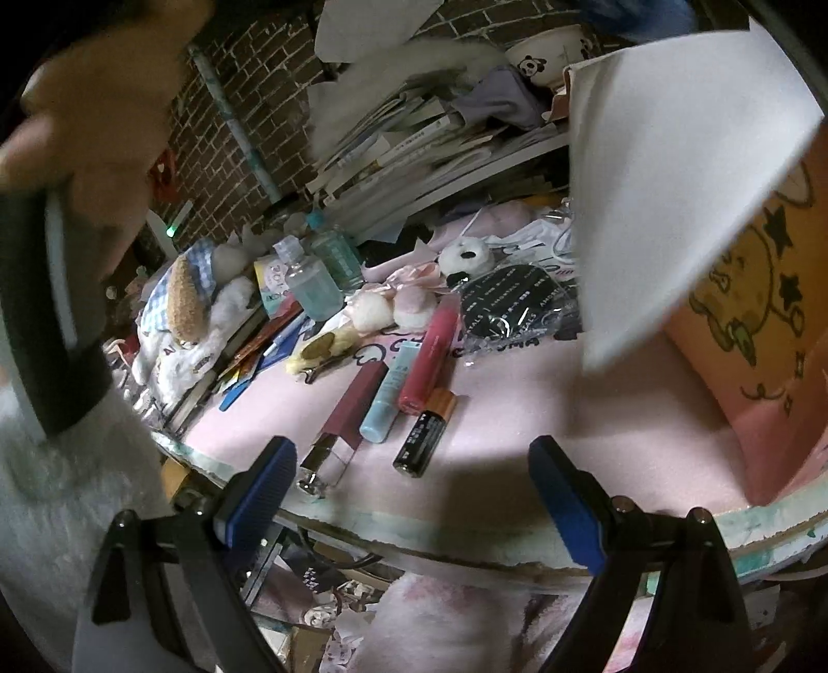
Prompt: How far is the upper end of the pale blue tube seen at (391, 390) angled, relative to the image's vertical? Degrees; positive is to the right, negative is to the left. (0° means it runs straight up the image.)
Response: 23

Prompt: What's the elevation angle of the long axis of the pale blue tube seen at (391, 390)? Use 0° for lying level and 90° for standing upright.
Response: 3 degrees

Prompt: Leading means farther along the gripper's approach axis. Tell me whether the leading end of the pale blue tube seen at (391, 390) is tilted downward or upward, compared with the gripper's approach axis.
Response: upward

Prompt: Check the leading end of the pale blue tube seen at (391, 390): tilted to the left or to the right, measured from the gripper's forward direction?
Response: to the right

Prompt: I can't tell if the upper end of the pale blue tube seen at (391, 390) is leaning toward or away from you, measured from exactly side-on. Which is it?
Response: away from me

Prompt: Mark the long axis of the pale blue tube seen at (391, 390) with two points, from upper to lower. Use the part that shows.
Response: (413, 338) and (369, 442)

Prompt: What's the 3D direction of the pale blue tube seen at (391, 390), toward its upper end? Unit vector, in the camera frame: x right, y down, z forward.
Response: [0.25, -0.60, 0.76]

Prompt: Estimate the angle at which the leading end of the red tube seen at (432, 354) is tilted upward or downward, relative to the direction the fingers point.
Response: 30 degrees upward

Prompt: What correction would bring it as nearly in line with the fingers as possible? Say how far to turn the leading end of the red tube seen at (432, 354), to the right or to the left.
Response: turn it 20 degrees to the left

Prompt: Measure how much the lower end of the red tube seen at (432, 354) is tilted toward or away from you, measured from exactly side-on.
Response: 46 degrees toward me

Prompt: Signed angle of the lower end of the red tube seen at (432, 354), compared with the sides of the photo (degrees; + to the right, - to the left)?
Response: -21

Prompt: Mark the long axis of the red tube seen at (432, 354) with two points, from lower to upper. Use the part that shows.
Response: (408, 414) and (455, 294)

